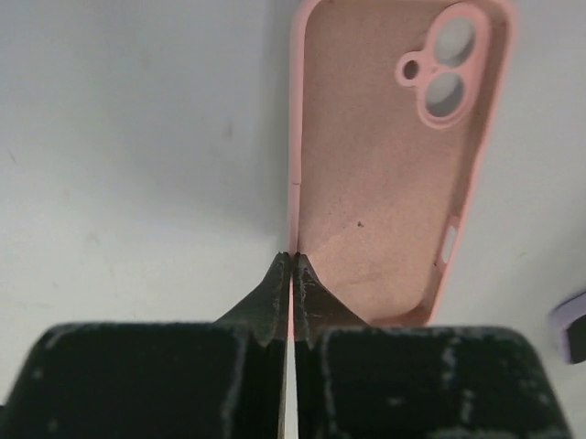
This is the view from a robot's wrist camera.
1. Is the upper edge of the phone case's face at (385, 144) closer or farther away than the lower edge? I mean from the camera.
closer
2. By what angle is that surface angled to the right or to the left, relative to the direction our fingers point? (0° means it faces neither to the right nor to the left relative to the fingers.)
13 degrees right
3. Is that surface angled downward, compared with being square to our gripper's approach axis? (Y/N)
N
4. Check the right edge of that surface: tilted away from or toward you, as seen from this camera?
away
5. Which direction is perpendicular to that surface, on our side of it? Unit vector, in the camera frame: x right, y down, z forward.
x=0.21, y=0.49, z=-0.85
